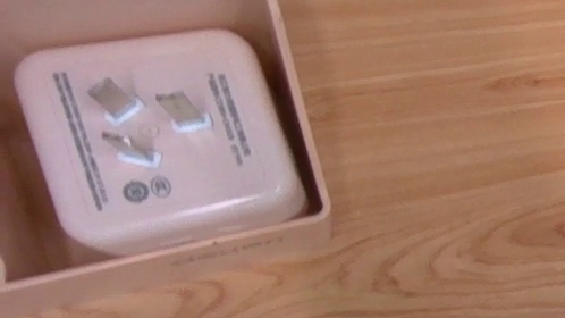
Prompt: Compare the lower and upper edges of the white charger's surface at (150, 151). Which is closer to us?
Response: The lower edge

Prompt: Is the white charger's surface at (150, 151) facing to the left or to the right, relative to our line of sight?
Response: To the left

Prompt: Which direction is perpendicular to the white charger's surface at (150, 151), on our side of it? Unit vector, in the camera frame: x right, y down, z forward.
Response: [-0.11, -0.24, -0.97]

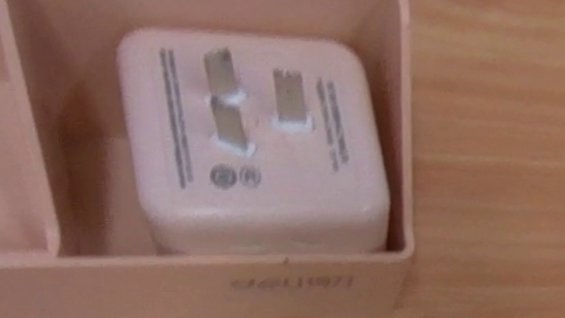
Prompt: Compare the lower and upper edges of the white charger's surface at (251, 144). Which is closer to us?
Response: The lower edge

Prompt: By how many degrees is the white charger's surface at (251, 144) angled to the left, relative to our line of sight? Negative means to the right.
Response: 0

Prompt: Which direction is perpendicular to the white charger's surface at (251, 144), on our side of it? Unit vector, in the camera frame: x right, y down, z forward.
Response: [0.02, -0.43, -0.90]

